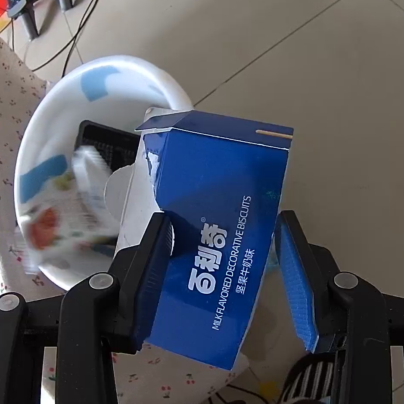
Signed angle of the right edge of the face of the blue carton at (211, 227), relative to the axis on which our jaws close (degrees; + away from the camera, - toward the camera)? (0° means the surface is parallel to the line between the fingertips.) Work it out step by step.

Normal (right, down, forward): (-0.23, 0.11, -0.97)
Line between the fingertips: (1.00, 0.01, -0.07)
Result: -10

